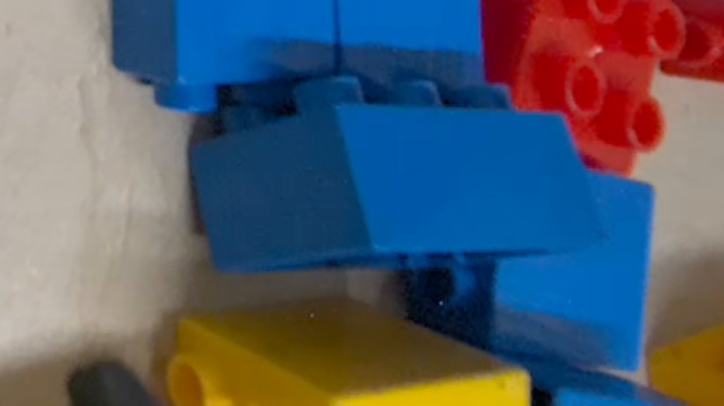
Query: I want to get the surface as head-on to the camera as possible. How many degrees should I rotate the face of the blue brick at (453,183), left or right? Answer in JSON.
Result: {"turn": "left", "degrees": 50}
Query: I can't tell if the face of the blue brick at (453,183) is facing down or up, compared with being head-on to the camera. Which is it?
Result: up
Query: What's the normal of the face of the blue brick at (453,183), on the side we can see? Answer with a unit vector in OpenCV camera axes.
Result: [0.72, -0.09, -0.68]
